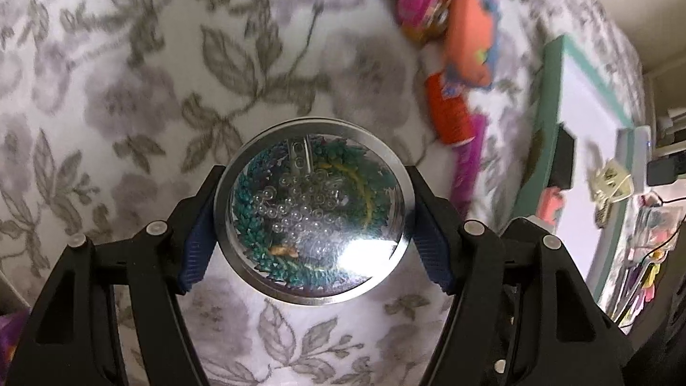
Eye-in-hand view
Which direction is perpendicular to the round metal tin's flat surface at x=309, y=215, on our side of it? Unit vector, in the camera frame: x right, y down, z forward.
(0.13, 0.13, -0.98)
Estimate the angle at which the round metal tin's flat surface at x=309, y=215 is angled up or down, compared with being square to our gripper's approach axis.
27° up
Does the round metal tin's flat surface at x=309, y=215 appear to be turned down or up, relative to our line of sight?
down
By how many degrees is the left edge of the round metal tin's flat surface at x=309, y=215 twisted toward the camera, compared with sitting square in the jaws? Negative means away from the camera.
1
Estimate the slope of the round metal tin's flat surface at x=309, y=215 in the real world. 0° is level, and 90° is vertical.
7°
